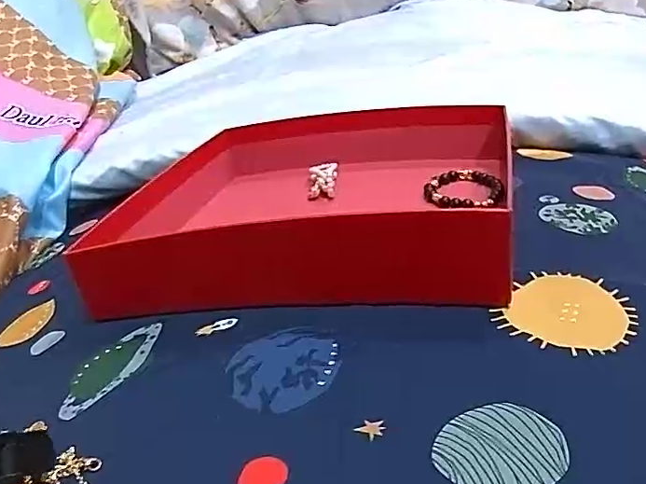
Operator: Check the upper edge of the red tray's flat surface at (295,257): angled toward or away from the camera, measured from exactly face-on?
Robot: toward the camera
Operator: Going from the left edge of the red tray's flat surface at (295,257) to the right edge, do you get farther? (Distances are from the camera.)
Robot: no
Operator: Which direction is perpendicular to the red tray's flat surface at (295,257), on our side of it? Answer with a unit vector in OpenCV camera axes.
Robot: (-0.25, 0.47, -0.85)
